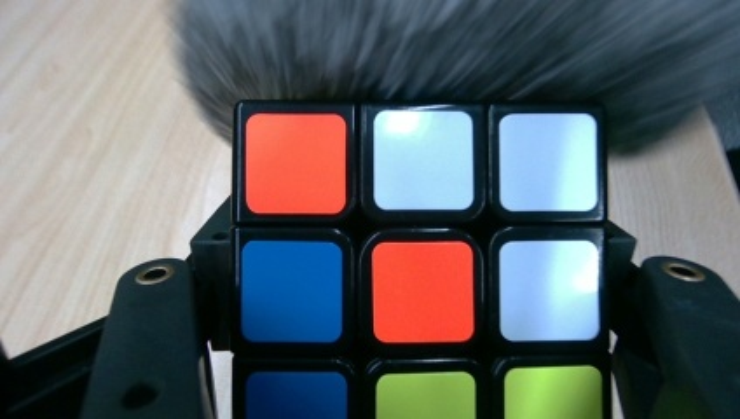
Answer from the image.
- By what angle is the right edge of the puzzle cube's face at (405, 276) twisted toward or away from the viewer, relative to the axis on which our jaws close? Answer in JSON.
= {"direction": "toward", "degrees": 1}
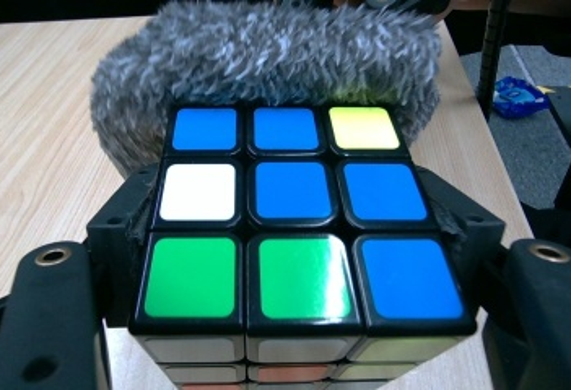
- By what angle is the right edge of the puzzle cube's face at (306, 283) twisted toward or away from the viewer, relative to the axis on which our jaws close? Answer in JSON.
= {"direction": "none", "degrees": 0}
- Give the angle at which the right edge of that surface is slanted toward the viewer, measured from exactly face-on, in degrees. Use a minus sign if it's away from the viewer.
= -8
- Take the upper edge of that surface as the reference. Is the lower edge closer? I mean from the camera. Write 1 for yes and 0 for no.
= 1
